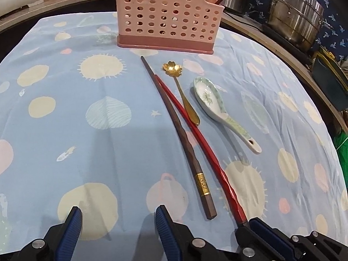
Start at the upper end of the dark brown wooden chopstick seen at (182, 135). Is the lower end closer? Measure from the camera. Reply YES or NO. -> YES
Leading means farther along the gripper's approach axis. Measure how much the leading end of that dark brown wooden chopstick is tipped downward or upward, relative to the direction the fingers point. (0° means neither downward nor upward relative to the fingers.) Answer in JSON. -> {"direction": "up", "degrees": 46}
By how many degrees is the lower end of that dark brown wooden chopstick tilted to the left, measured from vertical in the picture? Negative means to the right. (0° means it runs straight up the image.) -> -24
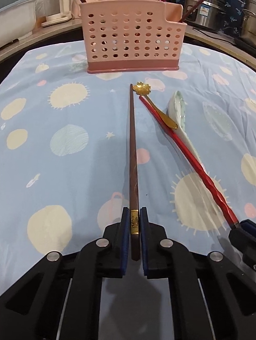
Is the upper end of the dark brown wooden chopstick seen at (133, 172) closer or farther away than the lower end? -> Farther away
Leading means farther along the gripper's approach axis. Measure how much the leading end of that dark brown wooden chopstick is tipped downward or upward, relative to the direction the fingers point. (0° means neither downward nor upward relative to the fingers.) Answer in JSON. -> {"direction": "up", "degrees": 41}
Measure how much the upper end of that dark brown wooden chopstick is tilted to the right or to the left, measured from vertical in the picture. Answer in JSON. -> {"direction": "left", "degrees": 2}
